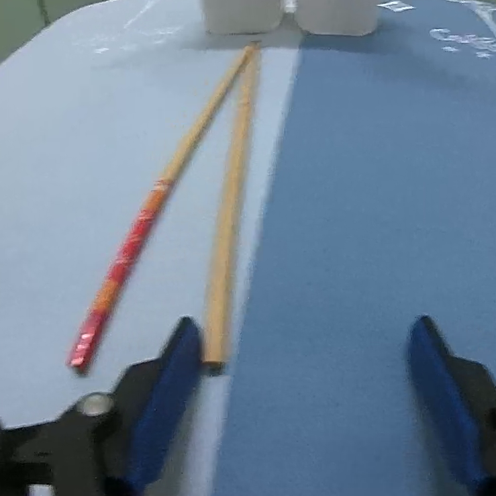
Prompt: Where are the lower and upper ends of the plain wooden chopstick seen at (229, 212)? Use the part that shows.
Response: (213, 371) and (254, 54)

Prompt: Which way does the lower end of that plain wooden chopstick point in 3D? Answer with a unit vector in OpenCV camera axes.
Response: x=-0.06, y=0.77, z=-0.64

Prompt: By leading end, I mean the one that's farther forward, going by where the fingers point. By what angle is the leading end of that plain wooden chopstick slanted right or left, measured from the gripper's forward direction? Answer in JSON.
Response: {"direction": "left", "degrees": 2}

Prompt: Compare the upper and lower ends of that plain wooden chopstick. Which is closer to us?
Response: The lower end.

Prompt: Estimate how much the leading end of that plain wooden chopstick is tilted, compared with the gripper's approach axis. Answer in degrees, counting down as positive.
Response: -32

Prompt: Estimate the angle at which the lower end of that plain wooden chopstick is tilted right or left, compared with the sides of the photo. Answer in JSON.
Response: {"direction": "left", "degrees": 7}

